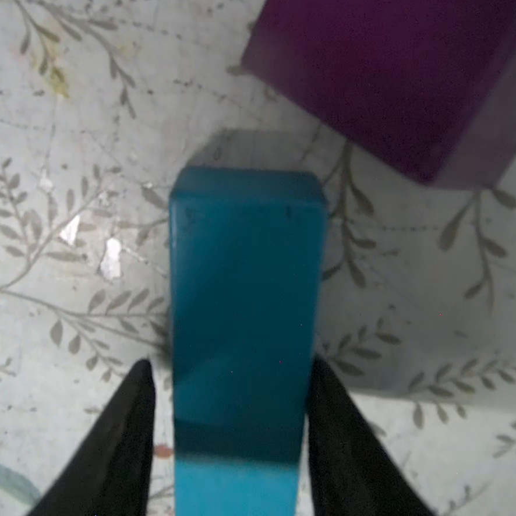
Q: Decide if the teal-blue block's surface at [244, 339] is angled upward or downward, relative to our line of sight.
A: down
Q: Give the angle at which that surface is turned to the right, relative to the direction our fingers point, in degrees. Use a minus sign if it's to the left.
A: -3
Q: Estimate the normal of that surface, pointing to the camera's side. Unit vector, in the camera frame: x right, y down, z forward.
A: [0.01, 0.49, -0.87]
